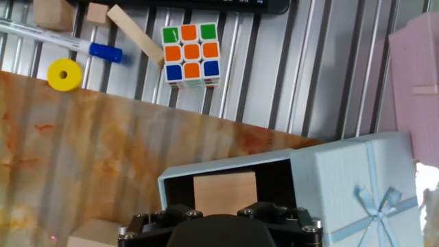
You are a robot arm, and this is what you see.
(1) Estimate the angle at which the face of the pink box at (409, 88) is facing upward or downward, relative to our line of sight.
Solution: 7° downward.
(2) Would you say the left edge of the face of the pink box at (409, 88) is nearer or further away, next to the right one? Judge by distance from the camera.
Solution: Further away.
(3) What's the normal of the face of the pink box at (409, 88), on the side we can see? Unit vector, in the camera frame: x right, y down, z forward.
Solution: x=-1.00, y=0.09, z=0.02
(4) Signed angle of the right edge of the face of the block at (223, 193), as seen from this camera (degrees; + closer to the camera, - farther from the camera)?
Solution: -3
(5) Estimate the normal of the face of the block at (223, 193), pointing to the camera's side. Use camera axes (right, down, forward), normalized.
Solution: x=0.03, y=0.01, z=-1.00
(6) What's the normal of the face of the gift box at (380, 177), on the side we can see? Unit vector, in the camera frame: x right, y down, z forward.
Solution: x=0.48, y=-0.08, z=-0.87
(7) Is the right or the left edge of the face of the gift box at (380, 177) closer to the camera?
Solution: The left edge.
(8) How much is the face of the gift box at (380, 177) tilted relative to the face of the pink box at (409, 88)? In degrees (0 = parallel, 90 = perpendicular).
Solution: 60°.
